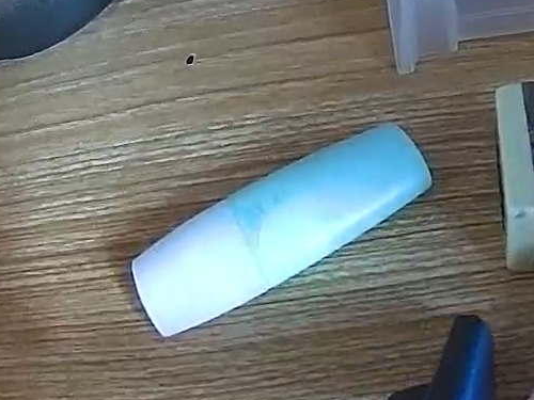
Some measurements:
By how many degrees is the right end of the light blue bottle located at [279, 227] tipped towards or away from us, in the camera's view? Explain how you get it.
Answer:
Ends: right [418, 146]; left [143, 311]
Axis, left to right (right, down, forward): [0.87, -0.49, 0.05]
Result: 3 deg away from us
